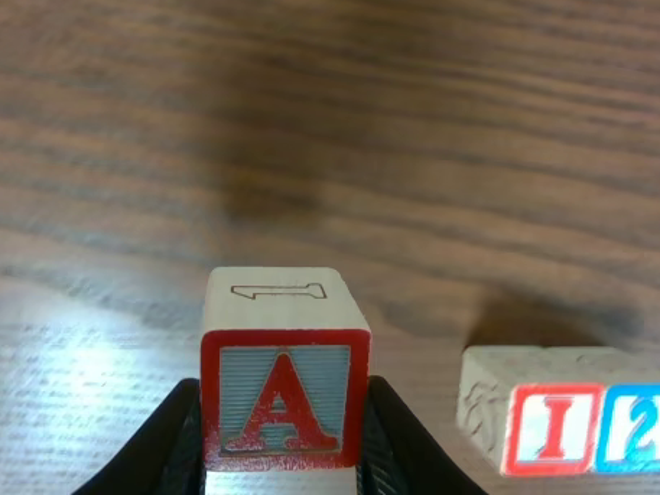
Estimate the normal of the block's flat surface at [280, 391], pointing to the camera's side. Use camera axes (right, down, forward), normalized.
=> [0.22, 0.20, -0.96]
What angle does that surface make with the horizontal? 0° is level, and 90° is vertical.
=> 2°
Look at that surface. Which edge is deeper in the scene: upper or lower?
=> lower
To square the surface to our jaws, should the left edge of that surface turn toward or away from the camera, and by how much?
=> turn it away from the camera by 6°
